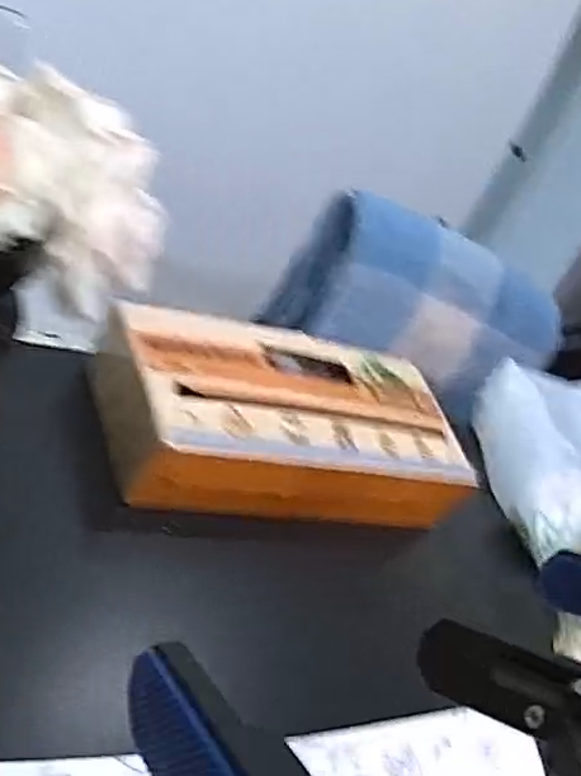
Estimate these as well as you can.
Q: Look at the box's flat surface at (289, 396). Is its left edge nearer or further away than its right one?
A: Nearer.
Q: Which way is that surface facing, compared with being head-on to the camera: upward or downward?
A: Upward.
